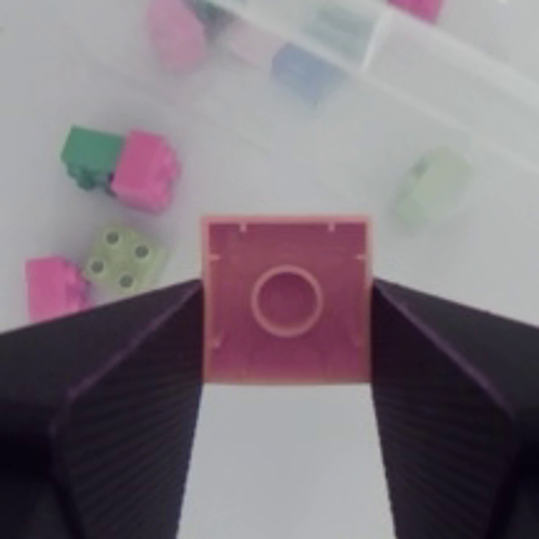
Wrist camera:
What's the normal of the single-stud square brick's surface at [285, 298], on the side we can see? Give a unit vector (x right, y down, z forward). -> (-0.11, 0.09, -0.99)
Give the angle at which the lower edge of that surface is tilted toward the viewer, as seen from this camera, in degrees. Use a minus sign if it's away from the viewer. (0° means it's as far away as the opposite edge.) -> -8
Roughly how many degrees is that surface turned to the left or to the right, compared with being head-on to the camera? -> 5 deg left
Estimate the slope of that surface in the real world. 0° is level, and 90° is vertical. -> 18 deg
